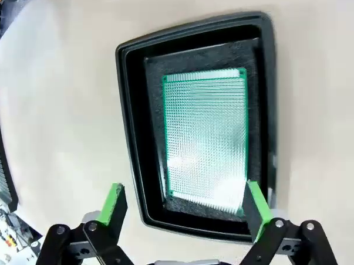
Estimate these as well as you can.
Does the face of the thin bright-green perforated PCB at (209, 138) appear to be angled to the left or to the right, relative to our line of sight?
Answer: Left
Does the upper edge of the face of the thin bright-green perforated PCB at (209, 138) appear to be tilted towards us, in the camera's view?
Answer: Yes
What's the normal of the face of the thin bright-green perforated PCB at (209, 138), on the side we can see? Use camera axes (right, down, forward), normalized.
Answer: [-0.46, 0.20, -0.86]
